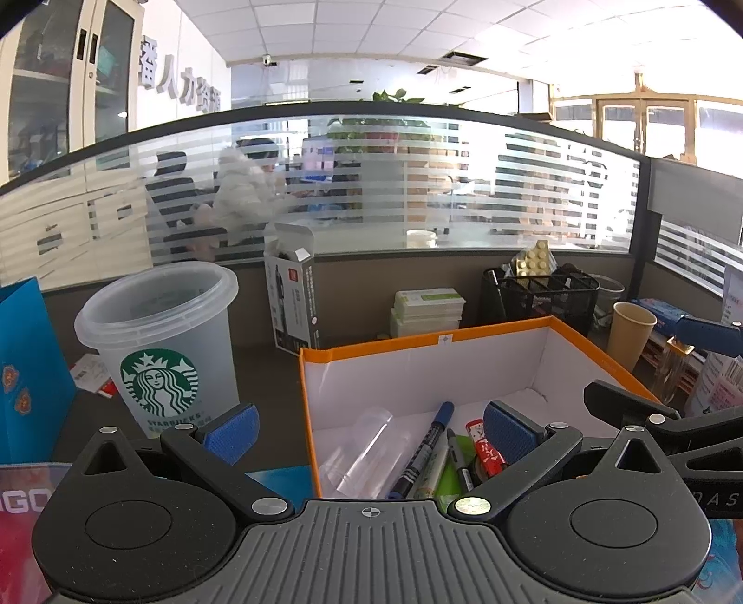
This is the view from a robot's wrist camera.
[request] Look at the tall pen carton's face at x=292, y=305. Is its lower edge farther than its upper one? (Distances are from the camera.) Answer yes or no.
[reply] Yes
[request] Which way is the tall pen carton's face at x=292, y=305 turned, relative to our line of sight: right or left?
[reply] Left
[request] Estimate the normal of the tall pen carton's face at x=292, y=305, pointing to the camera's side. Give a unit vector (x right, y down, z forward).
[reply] [-0.55, 0.37, -0.75]
